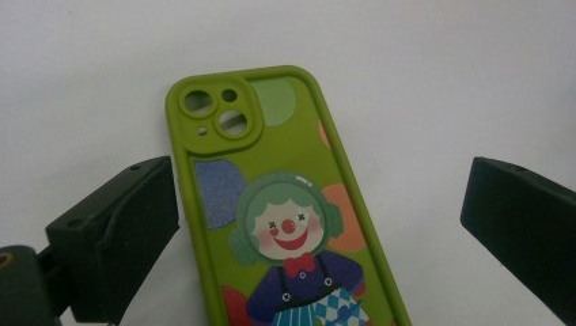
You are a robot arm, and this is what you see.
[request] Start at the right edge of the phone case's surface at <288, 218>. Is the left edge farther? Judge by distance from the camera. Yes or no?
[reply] no
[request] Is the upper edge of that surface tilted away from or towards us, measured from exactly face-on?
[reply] away
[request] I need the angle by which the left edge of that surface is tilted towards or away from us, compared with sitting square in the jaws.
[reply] towards by 11 degrees
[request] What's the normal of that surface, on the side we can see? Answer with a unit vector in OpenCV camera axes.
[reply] (0.20, -0.37, -0.91)
